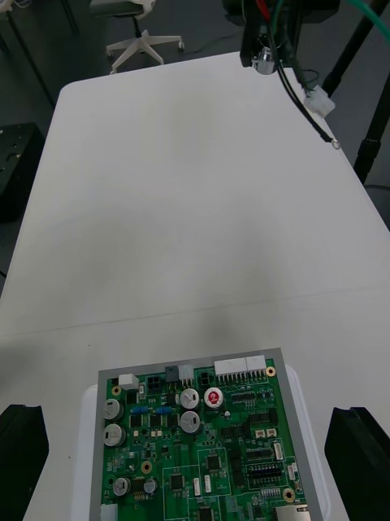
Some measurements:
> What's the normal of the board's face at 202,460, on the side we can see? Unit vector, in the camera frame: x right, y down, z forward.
x=-0.11, y=-0.51, z=-0.85
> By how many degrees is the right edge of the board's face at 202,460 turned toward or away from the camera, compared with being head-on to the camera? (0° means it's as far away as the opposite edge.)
5° toward the camera.
